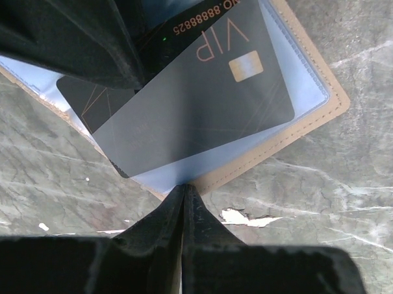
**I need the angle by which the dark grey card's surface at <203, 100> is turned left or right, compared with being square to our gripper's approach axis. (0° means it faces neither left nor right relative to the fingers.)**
left by 4°

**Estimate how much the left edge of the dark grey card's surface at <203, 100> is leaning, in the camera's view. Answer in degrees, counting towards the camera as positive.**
-4

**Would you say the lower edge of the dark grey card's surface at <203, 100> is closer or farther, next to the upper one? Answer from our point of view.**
farther

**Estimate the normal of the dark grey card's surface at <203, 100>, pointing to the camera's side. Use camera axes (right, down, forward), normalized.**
(-0.08, 0.54, -0.84)

